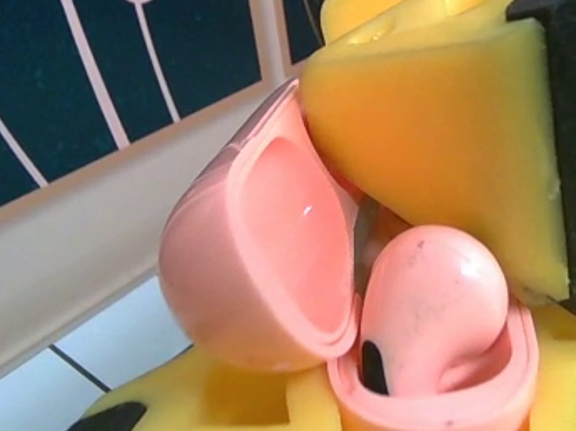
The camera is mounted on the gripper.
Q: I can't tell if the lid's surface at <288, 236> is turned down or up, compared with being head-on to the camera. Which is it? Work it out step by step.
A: Normal (right, down, forward): [0.74, -0.41, -0.53]
Result: Up.
